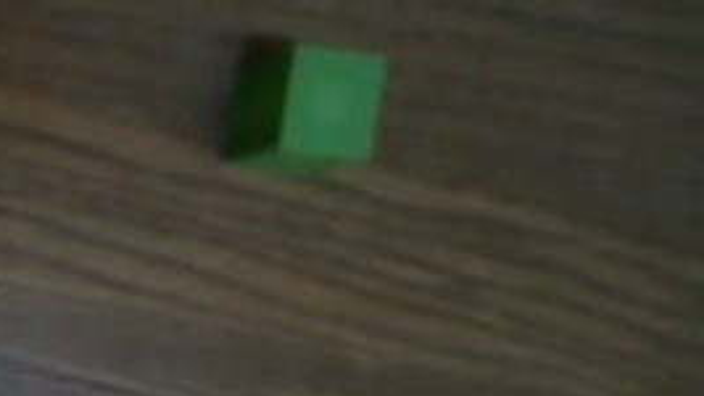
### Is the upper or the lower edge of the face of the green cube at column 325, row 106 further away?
The upper edge.

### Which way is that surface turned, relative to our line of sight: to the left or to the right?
To the right.

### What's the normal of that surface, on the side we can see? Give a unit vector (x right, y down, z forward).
[0.62, -0.07, -0.78]

